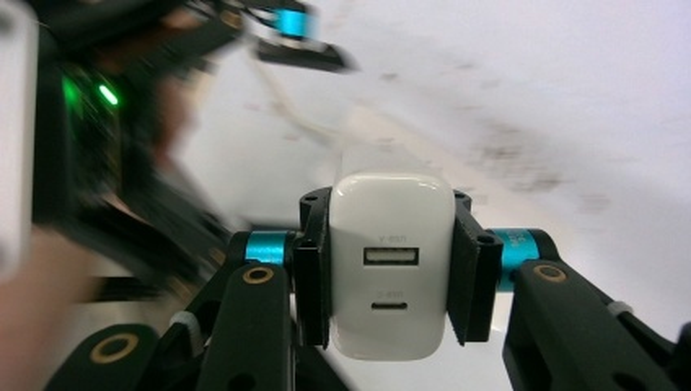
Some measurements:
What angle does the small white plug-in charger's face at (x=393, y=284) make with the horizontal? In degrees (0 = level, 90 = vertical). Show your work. Normal (right, down, forward): x=-0.02, y=0.26, z=-0.97
Up: x=-0.56, y=-0.17, z=-0.81
Result: 42°.
